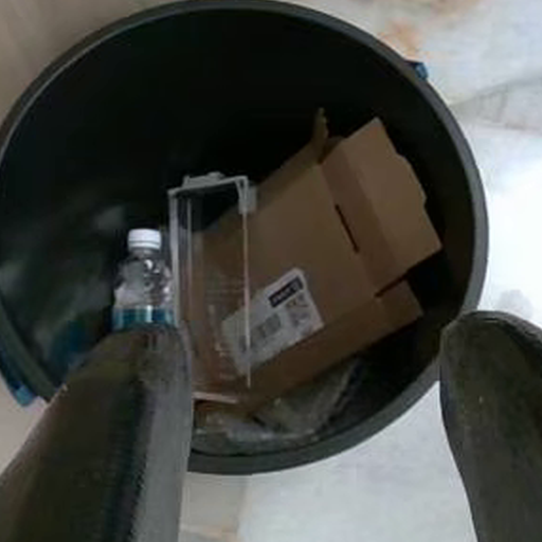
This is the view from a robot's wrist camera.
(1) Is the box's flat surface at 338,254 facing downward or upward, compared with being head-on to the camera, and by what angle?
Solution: 6° downward
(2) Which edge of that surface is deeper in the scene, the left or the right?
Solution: the left edge
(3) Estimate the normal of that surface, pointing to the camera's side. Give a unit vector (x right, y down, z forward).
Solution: (-0.69, 0.10, -0.72)
